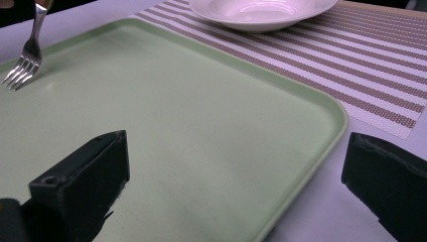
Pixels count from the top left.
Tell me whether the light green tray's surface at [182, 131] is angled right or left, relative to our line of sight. left
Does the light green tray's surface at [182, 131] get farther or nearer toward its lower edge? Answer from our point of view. nearer
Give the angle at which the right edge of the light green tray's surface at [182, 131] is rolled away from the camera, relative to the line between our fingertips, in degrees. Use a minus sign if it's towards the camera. -7
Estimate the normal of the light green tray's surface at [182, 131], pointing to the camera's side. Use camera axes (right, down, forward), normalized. x=-0.11, y=-0.69, z=-0.72
